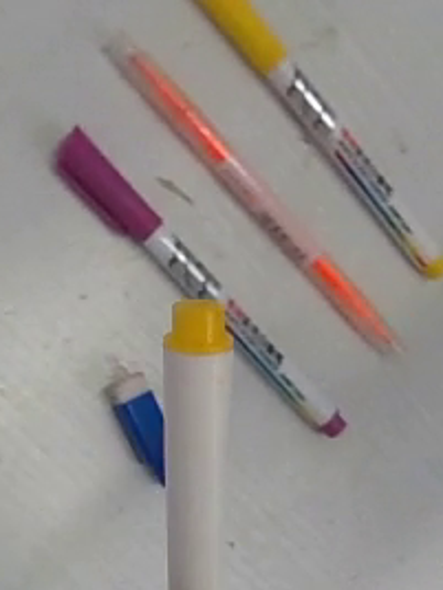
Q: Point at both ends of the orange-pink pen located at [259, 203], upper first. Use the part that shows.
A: [112, 40] and [393, 352]
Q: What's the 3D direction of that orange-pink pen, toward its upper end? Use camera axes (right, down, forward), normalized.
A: [-0.70, -0.70, -0.15]
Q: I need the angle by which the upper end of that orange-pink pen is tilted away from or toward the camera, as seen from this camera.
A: toward the camera by 7 degrees
